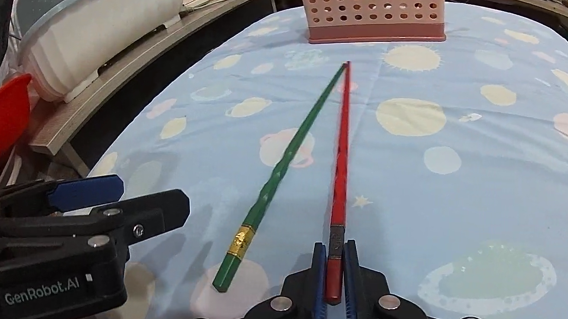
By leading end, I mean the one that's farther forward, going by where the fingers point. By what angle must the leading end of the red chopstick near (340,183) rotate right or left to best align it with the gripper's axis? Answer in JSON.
{"turn": "left", "degrees": 4}
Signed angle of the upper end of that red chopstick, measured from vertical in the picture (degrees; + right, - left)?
4
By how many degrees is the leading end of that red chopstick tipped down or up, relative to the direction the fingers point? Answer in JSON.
{"direction": "up", "degrees": 33}
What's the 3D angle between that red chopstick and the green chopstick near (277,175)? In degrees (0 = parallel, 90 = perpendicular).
13 degrees
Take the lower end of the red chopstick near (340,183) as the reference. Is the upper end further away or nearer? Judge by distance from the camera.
Further away
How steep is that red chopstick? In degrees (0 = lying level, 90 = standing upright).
2 degrees
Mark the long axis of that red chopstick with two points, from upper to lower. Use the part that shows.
(348,61) and (332,304)
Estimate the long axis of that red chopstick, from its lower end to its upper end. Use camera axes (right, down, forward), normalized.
(0.19, -0.67, 0.71)
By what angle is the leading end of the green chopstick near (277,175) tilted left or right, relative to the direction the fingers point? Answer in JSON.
{"direction": "right", "degrees": 20}
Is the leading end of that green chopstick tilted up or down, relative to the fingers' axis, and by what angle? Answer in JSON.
{"direction": "up", "degrees": 36}
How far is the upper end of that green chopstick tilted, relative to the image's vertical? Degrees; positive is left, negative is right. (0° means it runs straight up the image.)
-29
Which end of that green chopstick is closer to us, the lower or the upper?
Lower
